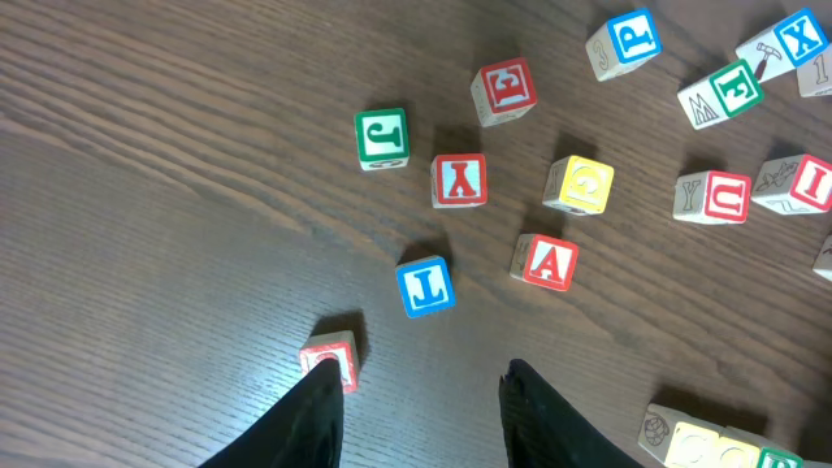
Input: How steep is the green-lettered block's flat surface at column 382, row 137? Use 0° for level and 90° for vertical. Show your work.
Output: Normal (right, down, forward): x=0.06, y=-0.01, z=-1.00
Up: x=0.07, y=-0.01, z=-1.00
Result: 1°
